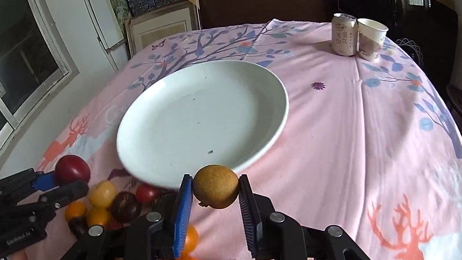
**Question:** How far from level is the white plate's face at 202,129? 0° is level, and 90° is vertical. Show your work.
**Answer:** Normal (right, down, forward): x=-0.18, y=-0.68, z=-0.71
Up: x=-0.18, y=-0.68, z=-0.71
Result: 0 degrees

